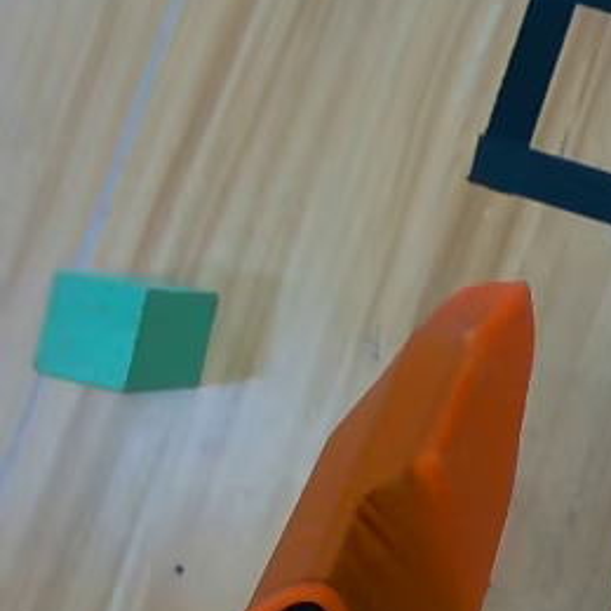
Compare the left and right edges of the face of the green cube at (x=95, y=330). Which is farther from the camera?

Left.

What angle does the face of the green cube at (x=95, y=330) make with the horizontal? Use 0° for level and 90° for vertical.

1°.

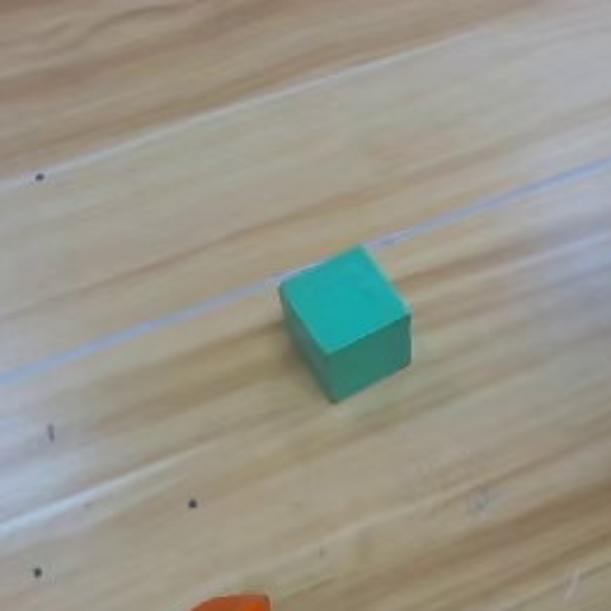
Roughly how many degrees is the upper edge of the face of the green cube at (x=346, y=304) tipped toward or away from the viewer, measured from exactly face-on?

Away by 33°.

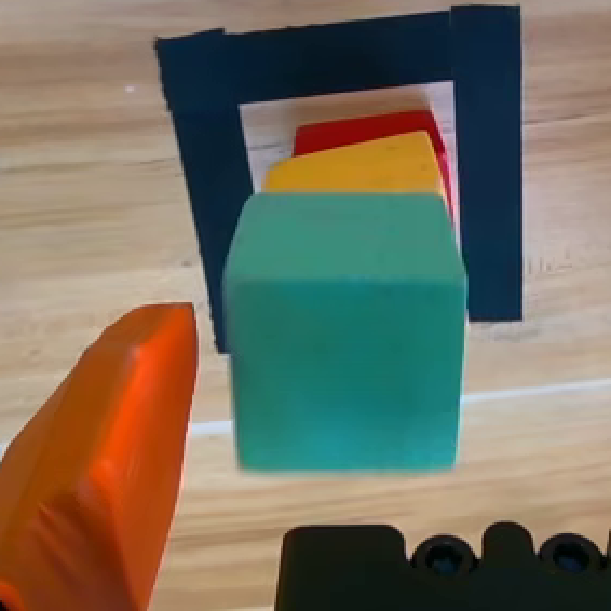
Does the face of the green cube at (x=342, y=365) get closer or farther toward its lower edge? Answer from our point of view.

Farther.

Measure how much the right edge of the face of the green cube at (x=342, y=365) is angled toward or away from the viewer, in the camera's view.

Toward by 1°.

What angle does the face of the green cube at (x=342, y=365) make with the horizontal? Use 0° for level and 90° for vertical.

4°.

